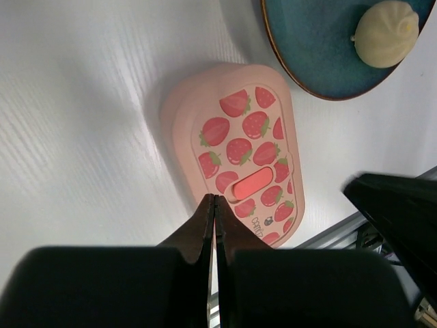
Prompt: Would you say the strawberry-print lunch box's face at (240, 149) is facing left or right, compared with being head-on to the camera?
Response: right

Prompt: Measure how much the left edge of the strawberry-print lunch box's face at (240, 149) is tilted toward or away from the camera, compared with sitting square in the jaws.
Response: toward by 27 deg

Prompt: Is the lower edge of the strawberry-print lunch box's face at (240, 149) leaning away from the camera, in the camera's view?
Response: yes

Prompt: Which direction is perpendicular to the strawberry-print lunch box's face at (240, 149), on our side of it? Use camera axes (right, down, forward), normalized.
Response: [0.44, 0.38, -0.81]

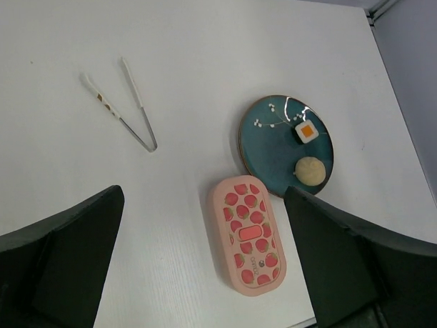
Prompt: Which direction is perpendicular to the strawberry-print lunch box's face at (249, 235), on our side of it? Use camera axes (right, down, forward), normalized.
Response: [0.35, -0.24, -0.90]

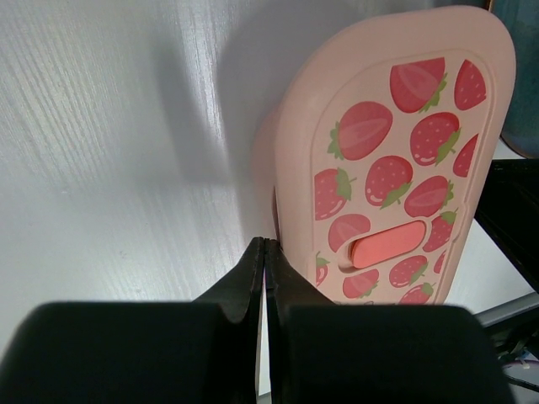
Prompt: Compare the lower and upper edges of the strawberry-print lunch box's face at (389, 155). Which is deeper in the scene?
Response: lower

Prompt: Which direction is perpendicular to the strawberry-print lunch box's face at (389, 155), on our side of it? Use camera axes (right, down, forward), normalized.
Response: [0.32, 0.48, -0.82]

